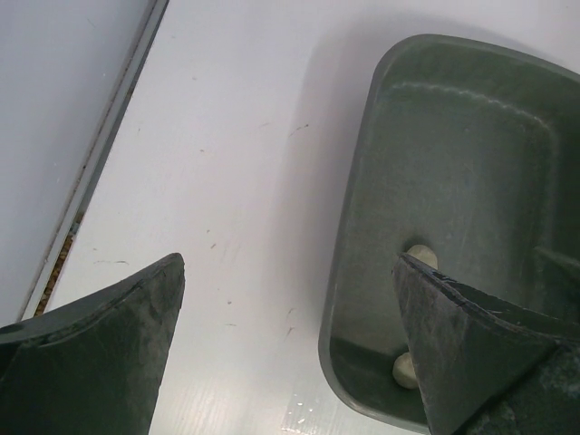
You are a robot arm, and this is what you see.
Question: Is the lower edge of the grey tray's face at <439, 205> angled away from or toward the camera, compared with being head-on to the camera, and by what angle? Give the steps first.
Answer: Normal (right, down, forward): (0.09, -0.09, -0.99)
Result: Toward the camera by 8 degrees

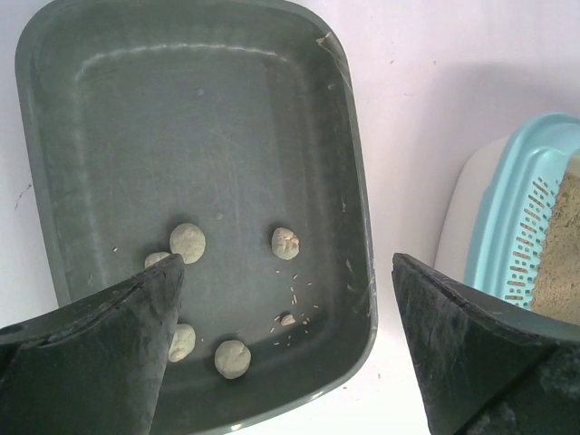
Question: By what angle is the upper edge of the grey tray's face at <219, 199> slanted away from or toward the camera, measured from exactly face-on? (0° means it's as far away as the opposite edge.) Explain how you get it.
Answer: Normal (right, down, forward): (0.34, 0.04, -0.94)
Result: 0 degrees

